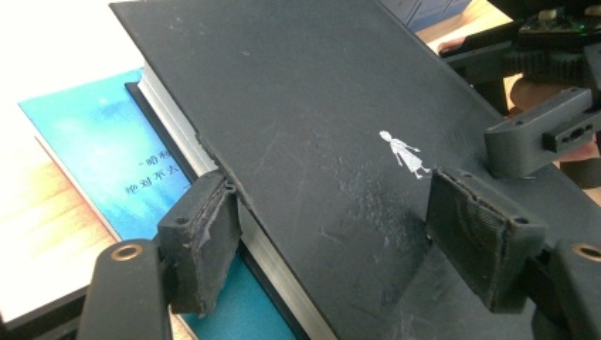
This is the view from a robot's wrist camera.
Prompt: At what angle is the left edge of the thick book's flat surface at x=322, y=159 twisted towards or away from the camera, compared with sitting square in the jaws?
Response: towards the camera by 16 degrees

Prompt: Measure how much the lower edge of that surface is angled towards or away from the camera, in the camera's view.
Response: towards the camera by 32 degrees

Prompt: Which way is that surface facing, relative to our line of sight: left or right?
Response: right

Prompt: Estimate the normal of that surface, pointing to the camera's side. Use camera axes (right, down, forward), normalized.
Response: (0.28, -0.48, -0.83)

